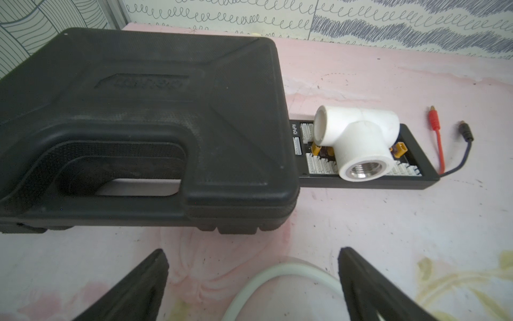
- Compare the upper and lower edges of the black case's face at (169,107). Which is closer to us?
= Lower
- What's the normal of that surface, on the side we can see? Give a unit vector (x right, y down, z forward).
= [0.06, -0.56, -0.83]
